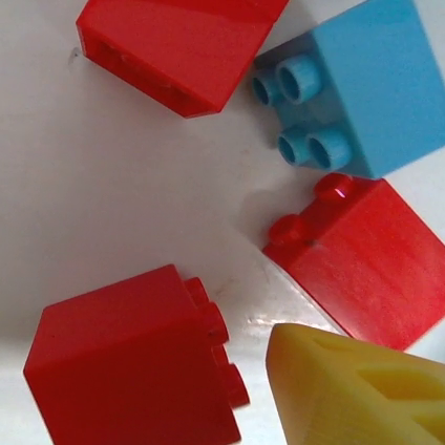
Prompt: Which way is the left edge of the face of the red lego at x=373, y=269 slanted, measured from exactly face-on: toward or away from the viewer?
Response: toward

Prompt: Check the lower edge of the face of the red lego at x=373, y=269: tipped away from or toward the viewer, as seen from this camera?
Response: away

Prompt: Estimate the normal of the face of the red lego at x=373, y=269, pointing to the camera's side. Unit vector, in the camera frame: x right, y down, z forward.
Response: (0.28, 0.20, -0.94)

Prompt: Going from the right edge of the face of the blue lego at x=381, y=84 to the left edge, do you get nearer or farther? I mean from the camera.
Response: nearer

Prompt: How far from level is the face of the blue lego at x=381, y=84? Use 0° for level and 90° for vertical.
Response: 1°

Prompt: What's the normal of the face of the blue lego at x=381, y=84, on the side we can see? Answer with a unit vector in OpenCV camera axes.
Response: (0.28, 0.22, -0.93)

